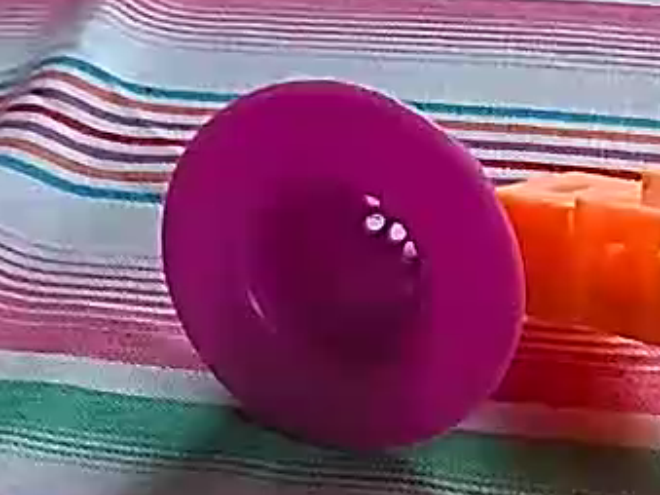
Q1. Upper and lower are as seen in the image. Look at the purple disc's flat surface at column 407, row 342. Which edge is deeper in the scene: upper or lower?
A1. The lower edge.

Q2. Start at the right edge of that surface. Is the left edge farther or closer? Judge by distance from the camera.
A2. Farther.

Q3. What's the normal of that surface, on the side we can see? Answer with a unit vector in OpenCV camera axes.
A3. [-0.34, 0.32, -0.88]

